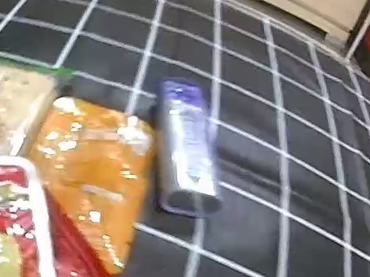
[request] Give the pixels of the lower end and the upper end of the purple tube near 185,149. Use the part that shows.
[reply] 189,218 and 176,80
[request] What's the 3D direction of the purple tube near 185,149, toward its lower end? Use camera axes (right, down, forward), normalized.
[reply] [0.06, 0.77, -0.64]
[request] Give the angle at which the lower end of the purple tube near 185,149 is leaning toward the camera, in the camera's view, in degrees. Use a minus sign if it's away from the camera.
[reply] 40
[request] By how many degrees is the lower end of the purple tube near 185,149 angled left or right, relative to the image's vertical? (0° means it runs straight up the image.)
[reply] 6° right.
